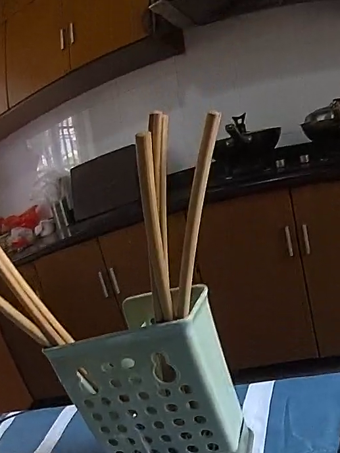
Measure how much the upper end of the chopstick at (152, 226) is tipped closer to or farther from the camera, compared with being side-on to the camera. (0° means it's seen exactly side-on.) Closer to the camera by 33°
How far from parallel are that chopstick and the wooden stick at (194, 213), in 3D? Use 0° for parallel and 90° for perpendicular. 15°
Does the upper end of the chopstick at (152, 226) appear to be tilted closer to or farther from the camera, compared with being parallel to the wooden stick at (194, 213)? Closer to the camera
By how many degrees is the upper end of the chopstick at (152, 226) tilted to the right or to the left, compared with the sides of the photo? To the left by 7°
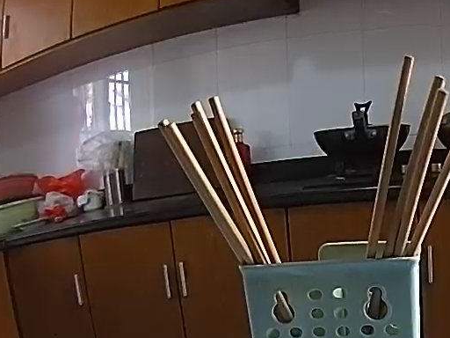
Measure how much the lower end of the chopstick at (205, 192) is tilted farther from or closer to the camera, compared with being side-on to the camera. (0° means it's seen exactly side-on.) Farther from the camera by 16°
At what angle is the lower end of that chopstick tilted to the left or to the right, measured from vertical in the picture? To the right by 31°
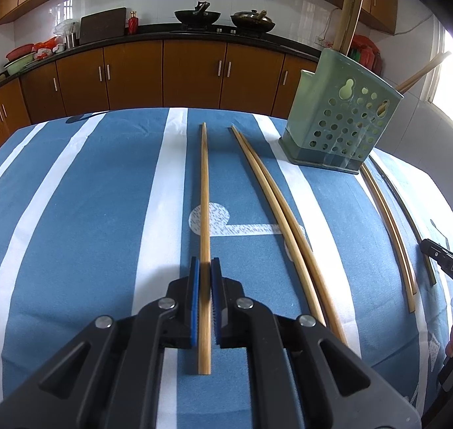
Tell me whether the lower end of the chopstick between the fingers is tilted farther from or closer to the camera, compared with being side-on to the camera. Closer to the camera
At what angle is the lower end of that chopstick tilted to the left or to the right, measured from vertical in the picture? 0°
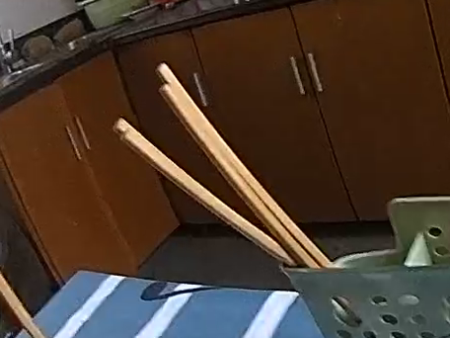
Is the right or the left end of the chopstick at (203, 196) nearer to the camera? The left end
